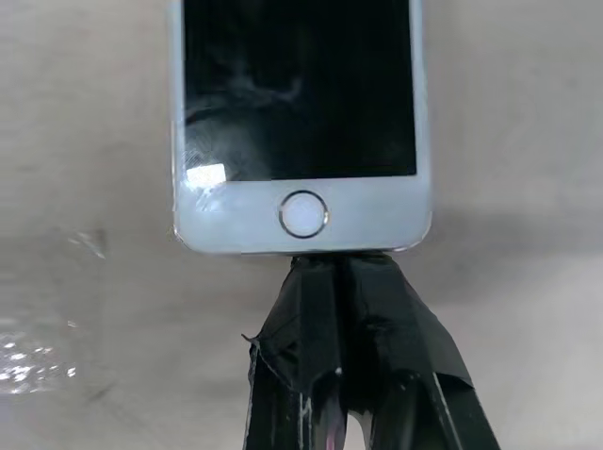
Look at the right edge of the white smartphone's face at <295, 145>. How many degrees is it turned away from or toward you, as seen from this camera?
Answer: 1° away
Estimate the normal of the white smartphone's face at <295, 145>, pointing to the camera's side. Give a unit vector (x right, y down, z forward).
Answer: [0.04, 0.07, -1.00]
